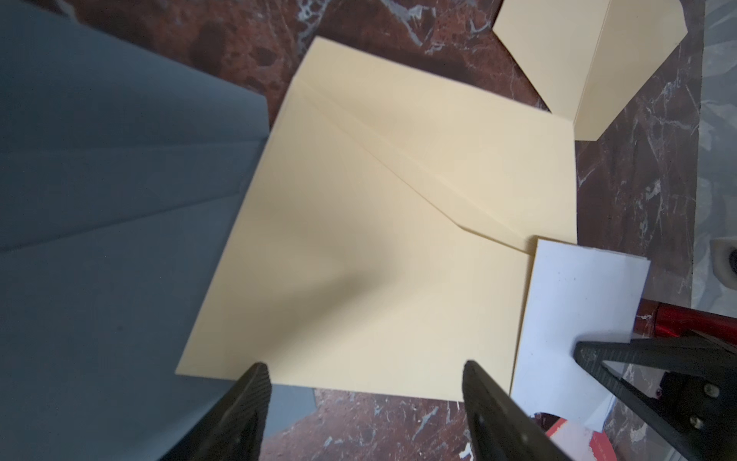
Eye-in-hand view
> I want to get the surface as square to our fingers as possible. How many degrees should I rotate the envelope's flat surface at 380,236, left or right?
Turn it left by 28 deg
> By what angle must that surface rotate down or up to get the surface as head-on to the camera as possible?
Turn it up by 5 deg
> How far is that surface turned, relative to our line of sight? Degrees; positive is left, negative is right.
-29
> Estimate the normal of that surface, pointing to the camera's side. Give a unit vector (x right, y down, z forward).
[0.45, 0.05, -0.89]
